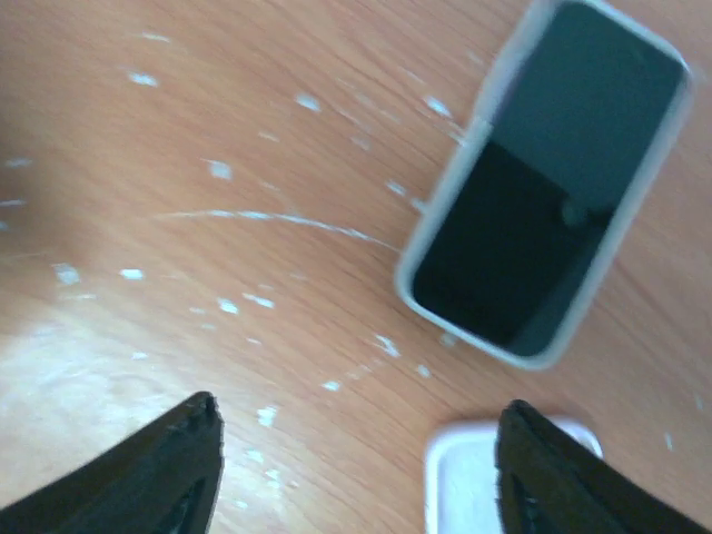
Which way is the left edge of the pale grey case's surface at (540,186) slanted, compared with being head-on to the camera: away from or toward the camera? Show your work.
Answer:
Normal (right, down, forward): [0.07, 0.02, -1.00]
Result: Toward
